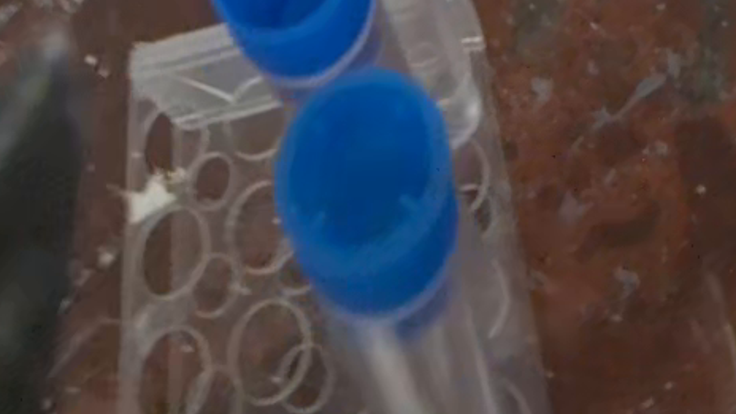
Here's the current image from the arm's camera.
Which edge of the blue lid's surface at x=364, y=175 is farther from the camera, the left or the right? the left edge
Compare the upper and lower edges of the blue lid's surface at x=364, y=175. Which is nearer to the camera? the lower edge
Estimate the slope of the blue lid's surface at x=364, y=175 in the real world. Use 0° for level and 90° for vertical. 5 deg
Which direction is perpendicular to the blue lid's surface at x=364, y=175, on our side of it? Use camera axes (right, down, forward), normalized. x=-0.16, y=-0.17, z=-0.97
